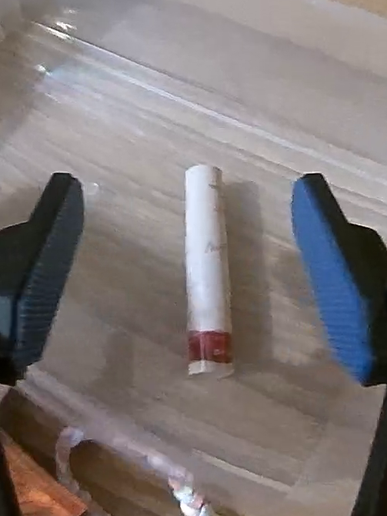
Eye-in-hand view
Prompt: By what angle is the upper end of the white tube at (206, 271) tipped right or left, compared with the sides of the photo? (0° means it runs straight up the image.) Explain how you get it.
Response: Ends: upper (200, 164); lower (211, 377)
Result: 3 degrees left

